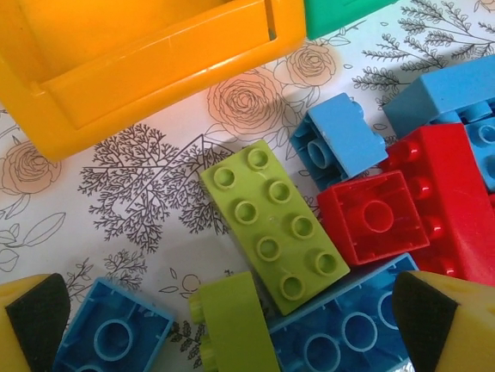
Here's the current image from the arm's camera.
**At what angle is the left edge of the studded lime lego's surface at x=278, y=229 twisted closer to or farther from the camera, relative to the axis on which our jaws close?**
Closer by 1 deg

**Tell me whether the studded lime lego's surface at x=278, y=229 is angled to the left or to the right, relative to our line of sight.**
Right

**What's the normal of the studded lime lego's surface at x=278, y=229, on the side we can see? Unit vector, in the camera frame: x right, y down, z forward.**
[0.07, -0.23, -0.97]

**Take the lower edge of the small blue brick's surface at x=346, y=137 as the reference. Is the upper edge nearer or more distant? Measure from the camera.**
More distant

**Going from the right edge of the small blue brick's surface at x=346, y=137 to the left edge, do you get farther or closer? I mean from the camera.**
Closer

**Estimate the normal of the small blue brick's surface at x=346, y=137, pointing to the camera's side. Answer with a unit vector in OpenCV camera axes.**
[0.12, -0.24, -0.96]

